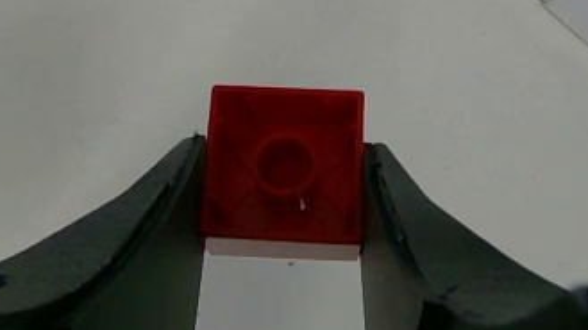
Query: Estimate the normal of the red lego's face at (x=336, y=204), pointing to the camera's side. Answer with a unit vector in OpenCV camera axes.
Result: [-0.04, -0.24, -0.97]
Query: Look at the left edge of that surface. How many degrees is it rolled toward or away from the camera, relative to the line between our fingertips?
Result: 1 deg away from the camera
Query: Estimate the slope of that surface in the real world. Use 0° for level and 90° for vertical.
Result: 23 deg
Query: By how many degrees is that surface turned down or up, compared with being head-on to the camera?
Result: 11 deg up
